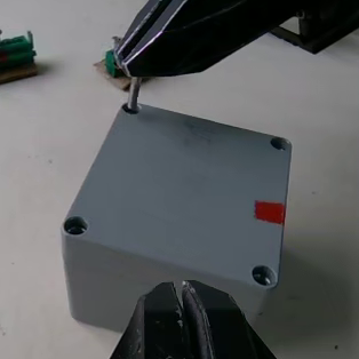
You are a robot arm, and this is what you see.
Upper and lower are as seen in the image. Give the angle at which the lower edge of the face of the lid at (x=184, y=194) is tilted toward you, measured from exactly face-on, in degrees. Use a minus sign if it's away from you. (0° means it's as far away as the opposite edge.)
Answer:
44
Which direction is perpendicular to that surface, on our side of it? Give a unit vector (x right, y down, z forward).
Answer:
(0.14, -0.71, -0.70)
